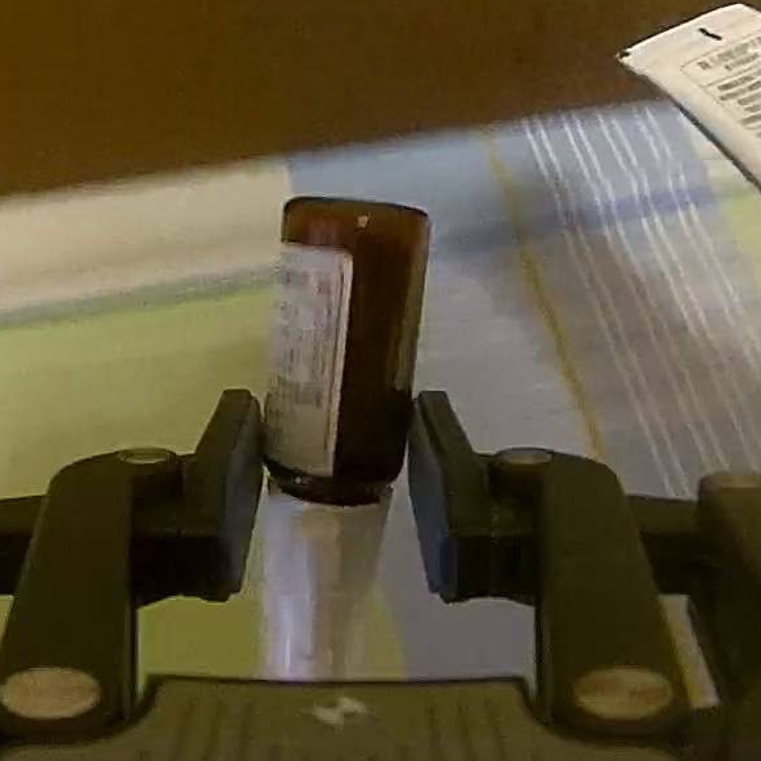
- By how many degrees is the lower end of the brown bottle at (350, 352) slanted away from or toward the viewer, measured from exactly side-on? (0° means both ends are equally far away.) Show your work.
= Ends: lower (330, 503); upper (368, 201)
Axis, upper to lower (right, down, forward): [-0.12, 0.99, -0.07]
Result: toward by 5 degrees
